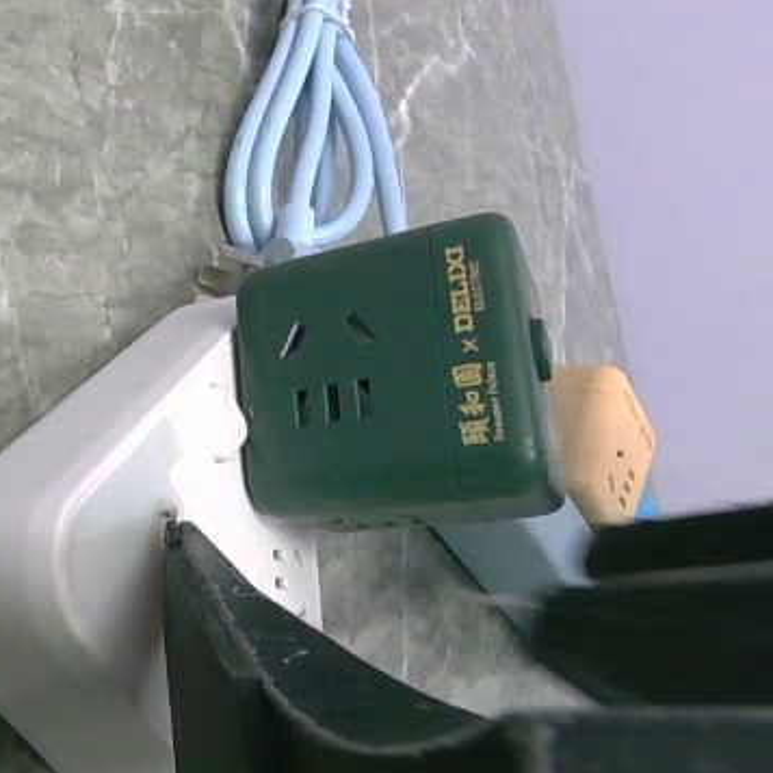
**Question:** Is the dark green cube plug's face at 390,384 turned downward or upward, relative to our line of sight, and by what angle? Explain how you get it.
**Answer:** Normal (right, down, forward): (-0.24, -0.19, -0.95)
Result: 11 deg up.

